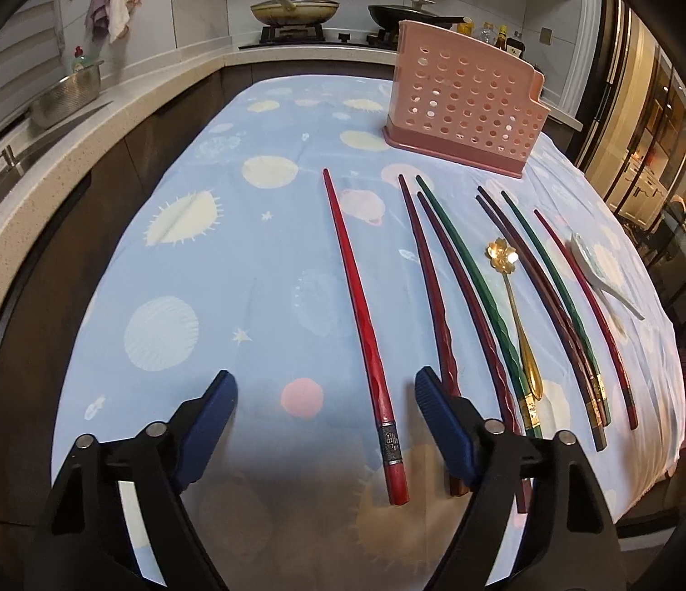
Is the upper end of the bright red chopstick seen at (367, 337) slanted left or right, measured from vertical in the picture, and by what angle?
left by 13°

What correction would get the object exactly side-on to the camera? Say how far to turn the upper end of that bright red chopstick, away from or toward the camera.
turn it toward the camera by 35°

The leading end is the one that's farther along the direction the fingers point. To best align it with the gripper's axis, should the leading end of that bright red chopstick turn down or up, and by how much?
turn it down by 41°

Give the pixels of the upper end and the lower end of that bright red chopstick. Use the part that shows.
(324, 169) and (400, 505)

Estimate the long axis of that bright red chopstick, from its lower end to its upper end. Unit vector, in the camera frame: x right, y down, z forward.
x=-0.17, y=-0.83, z=0.54

